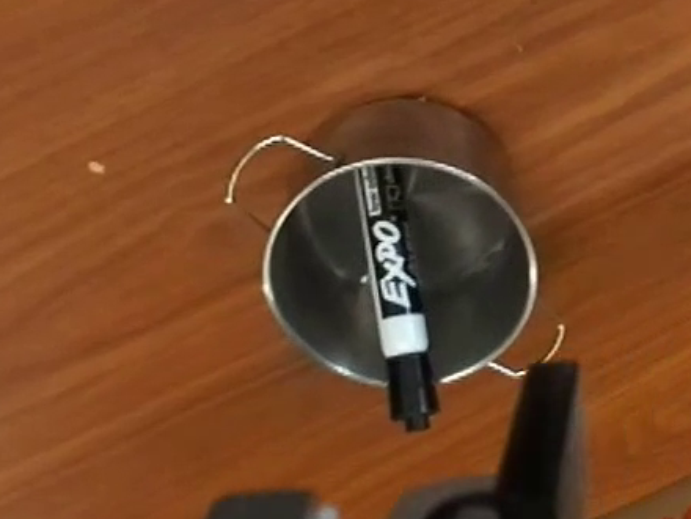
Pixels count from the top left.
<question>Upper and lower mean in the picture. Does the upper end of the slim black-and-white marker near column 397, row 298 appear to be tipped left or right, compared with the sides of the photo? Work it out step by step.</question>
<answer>Ends: upper column 376, row 165; lower column 419, row 431
Result: Left.</answer>
